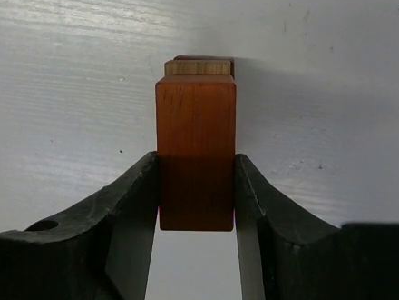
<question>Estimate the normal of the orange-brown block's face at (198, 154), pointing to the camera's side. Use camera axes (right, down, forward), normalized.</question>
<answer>(-0.07, 0.30, -0.95)</answer>
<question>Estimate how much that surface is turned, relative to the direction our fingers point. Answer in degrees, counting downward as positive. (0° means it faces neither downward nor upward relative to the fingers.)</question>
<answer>-37</answer>
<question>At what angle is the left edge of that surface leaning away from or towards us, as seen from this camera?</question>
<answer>away from us by 5°</answer>
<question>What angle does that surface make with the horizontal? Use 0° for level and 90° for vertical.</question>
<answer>1°</answer>
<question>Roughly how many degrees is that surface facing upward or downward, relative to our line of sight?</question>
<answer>downward by 18°</answer>
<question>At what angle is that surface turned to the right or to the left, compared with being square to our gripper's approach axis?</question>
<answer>to the left by 3°</answer>
